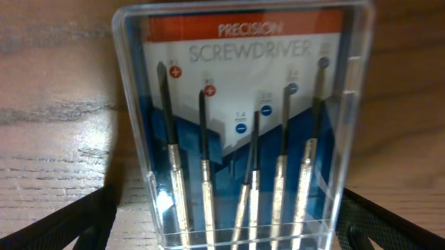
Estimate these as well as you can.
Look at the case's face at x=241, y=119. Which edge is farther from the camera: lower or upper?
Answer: The lower edge.
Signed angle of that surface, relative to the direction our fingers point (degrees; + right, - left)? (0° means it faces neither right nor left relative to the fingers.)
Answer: 5
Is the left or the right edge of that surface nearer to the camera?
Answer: The left edge.
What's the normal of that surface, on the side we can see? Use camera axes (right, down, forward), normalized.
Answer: [0.08, 0.31, -0.95]
